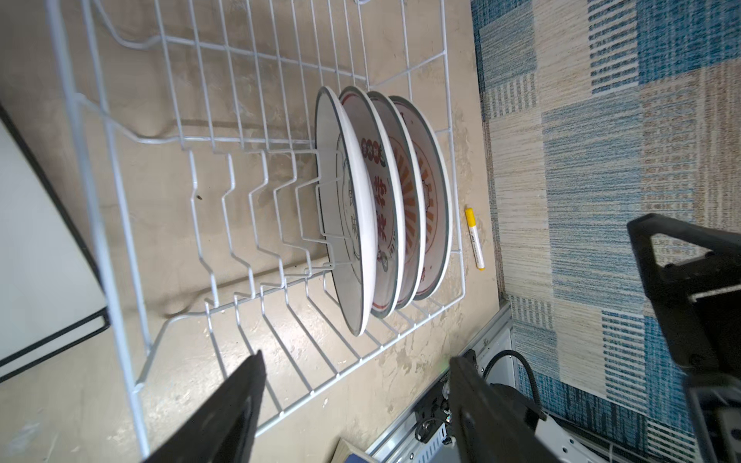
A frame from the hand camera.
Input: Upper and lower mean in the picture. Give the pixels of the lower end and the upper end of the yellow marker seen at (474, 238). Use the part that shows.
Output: (481, 270) and (468, 207)
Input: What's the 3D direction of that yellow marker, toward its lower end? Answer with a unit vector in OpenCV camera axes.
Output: x=0.32, y=0.89, z=0.32
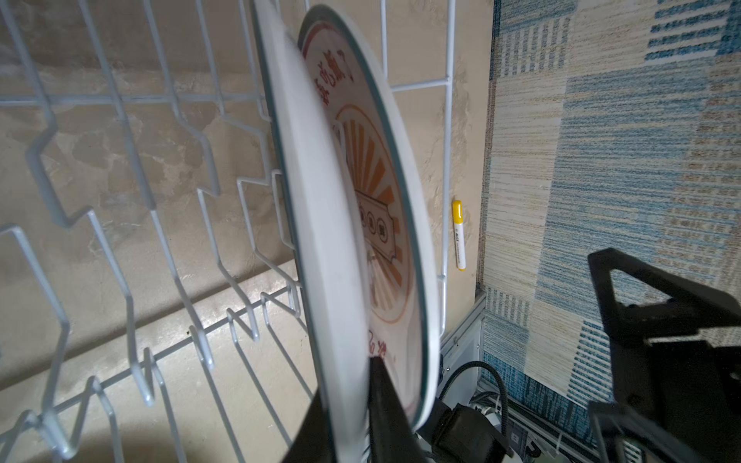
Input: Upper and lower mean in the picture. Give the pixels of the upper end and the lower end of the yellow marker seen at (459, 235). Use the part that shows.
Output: (456, 200) and (461, 271)
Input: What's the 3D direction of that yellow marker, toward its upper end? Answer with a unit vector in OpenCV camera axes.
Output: x=-0.23, y=-0.82, z=-0.52
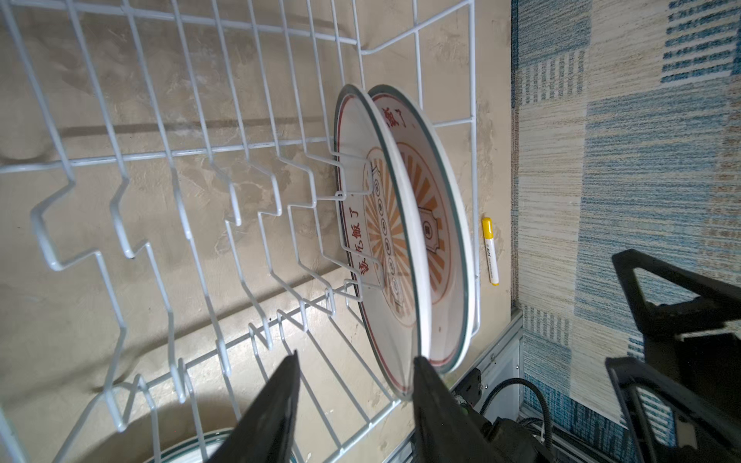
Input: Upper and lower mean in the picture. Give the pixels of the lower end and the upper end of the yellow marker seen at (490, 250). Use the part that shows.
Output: (495, 285) and (486, 217)
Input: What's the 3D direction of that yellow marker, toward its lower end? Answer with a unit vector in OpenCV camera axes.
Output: x=0.29, y=0.86, z=0.42
